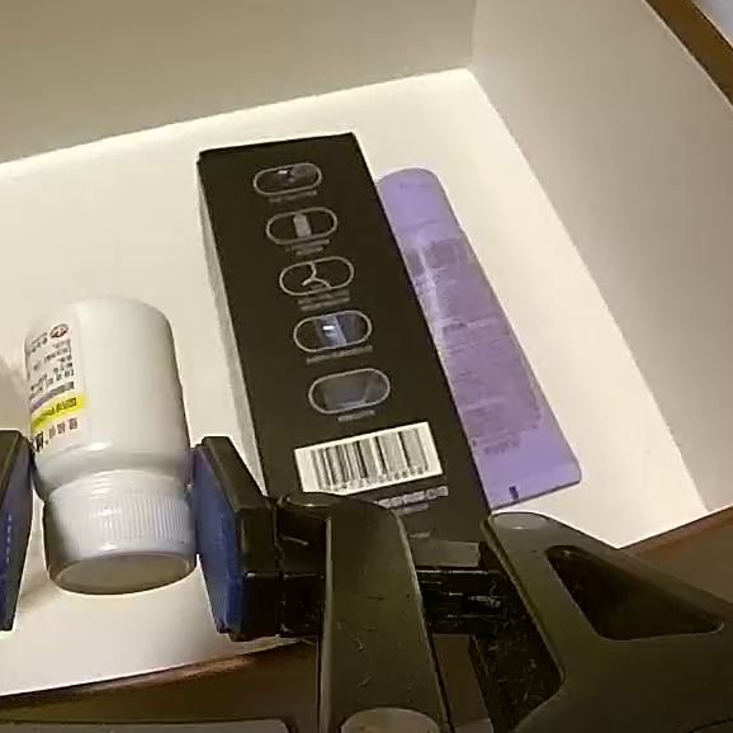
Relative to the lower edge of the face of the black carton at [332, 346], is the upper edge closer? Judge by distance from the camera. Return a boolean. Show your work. Normal (right, down, forward): x=0.02, y=-0.55, z=-0.84
Result: False
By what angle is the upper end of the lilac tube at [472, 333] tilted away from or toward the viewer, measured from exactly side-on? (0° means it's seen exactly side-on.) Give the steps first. Ends: upper [401, 167]; lower [535, 501]
Axis, lower to upper (right, down, forward): x=-0.33, y=-0.90, z=0.28
Result: 16 deg away from the viewer
